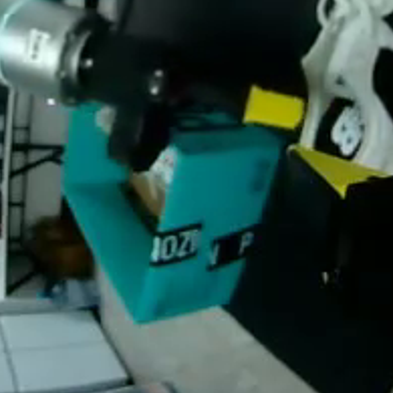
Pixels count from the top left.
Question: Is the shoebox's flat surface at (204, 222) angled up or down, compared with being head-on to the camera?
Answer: Down

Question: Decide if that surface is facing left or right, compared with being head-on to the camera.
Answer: Right

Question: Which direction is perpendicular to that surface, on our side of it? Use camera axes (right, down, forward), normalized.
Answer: x=0.53, y=0.48, z=-0.70

